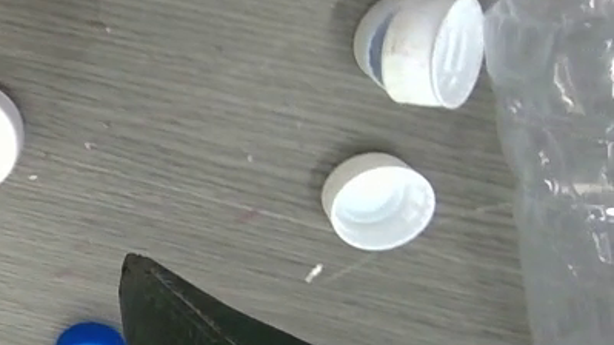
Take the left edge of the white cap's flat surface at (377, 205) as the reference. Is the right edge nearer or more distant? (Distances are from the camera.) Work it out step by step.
Normal (right, down, forward): x=0.23, y=0.37, z=-0.90
Result: more distant
